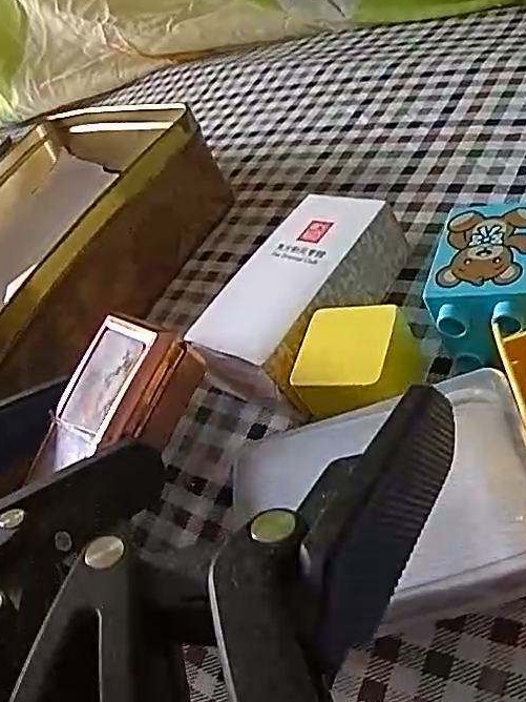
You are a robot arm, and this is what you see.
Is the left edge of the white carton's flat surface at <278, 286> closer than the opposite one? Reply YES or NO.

NO

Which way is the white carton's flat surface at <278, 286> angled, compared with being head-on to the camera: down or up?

up

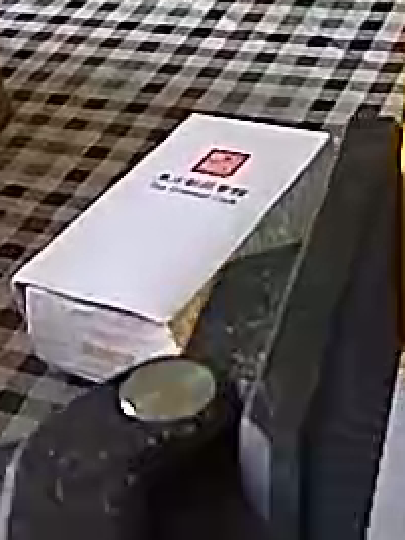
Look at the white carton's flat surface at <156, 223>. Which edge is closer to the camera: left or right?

right

